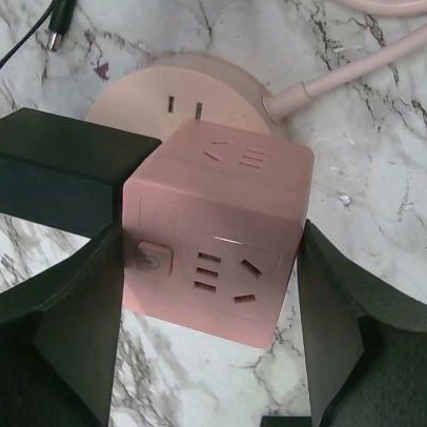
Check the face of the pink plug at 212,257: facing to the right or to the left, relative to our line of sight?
Left
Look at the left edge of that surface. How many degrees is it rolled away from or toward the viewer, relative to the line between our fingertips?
12° away
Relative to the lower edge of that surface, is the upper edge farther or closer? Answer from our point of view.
Closer
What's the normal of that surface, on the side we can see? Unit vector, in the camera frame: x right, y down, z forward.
x=-0.24, y=0.45, z=-0.86
